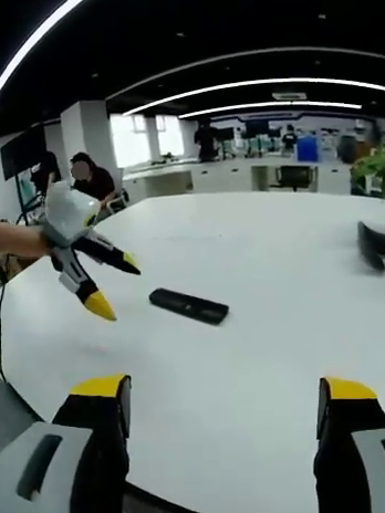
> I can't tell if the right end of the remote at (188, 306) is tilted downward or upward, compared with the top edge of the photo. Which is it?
Downward.
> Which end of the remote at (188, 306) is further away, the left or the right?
The left end.
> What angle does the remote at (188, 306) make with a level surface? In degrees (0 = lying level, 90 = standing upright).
0°.
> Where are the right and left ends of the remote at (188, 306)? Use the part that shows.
(227, 317) and (149, 294)
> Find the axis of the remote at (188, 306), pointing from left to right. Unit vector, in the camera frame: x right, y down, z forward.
x=0.81, y=0.13, z=-0.58
